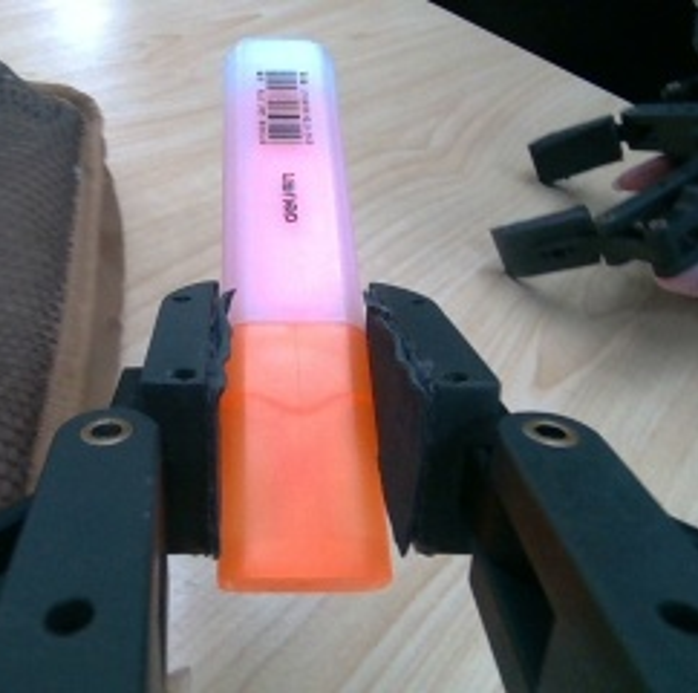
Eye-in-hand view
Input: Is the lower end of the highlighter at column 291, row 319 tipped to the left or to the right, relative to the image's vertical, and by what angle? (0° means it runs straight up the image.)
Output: To the right by 3°
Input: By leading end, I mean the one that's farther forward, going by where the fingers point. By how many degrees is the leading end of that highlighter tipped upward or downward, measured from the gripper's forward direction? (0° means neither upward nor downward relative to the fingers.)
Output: Upward by 46°
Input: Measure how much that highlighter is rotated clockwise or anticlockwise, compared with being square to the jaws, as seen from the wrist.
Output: Anticlockwise by 1°
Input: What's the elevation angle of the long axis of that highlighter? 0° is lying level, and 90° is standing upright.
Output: 14°
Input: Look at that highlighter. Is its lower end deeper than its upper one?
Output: No
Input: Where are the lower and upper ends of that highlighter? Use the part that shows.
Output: column 305, row 592 and column 276, row 36
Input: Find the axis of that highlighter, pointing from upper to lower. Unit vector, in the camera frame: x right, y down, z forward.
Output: [0.08, 0.90, -0.43]
